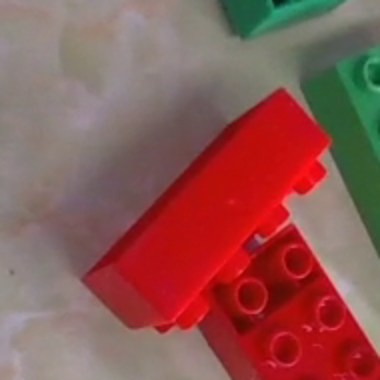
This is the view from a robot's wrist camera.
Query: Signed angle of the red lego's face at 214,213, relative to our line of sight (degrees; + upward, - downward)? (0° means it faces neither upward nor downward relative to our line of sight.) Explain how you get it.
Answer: Normal (right, down, forward): (0.33, -0.22, -0.92)
Result: 12
